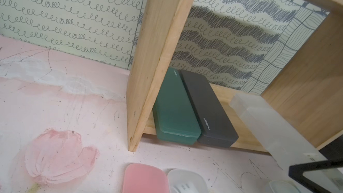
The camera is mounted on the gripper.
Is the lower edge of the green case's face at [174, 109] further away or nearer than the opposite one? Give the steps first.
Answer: Normal (right, down, forward): x=0.36, y=-0.79, z=-0.50
Result: nearer
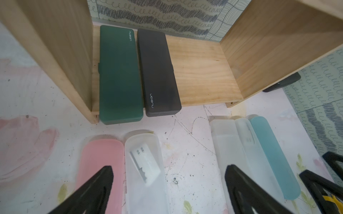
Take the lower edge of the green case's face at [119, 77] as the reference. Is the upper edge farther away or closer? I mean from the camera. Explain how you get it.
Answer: Normal (right, down, forward): x=0.32, y=-0.36, z=-0.88
Result: farther away
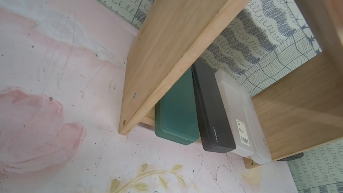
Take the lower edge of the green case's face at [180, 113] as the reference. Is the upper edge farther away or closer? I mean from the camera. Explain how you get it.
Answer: Normal (right, down, forward): x=0.57, y=-0.54, z=-0.62
Result: farther away
